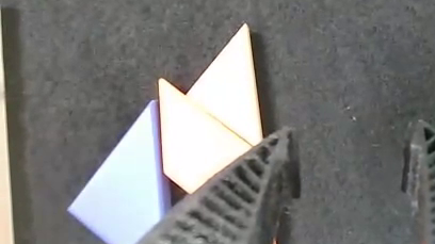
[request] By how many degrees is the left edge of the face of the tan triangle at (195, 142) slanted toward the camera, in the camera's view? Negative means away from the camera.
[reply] -20
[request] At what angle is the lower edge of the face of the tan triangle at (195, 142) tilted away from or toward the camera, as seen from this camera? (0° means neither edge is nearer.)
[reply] 7° toward the camera.
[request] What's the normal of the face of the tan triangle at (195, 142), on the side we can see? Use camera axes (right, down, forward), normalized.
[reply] x=-0.30, y=-0.16, z=-0.94
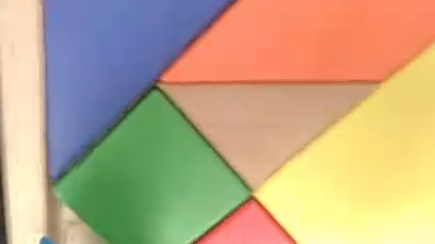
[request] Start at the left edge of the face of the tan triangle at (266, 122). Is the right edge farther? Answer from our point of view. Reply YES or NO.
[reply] YES
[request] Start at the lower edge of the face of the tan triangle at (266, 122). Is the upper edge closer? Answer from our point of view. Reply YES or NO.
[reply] YES
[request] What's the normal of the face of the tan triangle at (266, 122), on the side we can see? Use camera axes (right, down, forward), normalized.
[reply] x=0.16, y=0.18, z=-0.97
